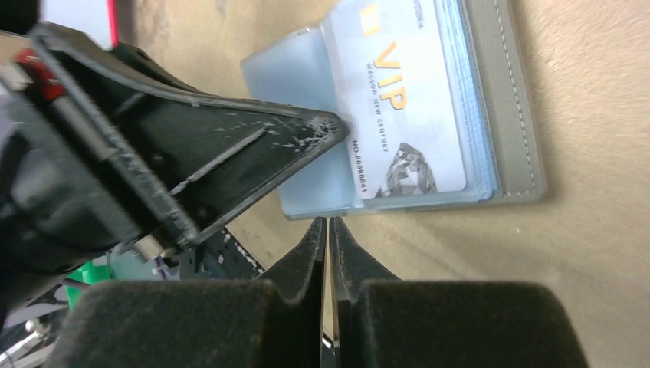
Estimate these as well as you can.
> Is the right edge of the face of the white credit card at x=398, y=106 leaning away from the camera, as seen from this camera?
no
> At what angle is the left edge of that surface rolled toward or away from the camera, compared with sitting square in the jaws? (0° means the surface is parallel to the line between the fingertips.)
44° away
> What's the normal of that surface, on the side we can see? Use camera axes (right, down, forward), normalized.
(-0.71, 0.19, -0.68)
